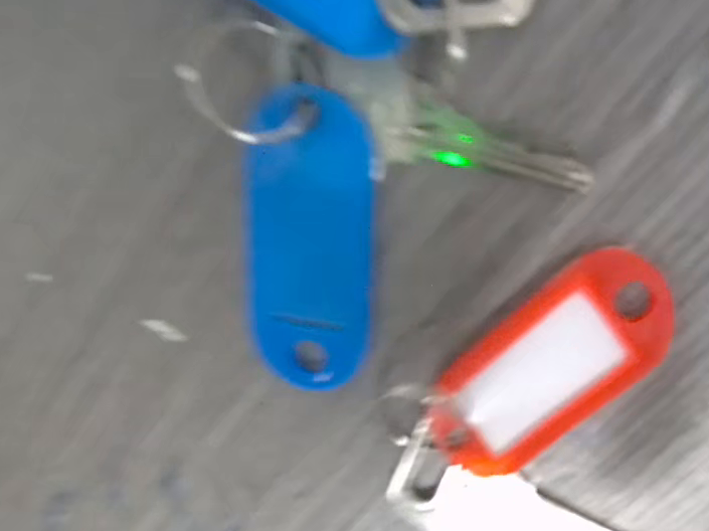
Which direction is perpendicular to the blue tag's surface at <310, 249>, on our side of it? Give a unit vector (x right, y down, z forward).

[-0.33, 0.22, -0.92]

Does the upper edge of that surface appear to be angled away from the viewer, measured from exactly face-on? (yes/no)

No

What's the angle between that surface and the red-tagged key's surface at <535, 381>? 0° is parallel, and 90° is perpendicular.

1°

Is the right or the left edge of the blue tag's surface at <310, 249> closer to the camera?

Right

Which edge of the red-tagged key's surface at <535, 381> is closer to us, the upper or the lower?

Upper

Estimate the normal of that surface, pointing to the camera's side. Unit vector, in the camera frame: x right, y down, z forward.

[-0.33, 0.20, -0.92]

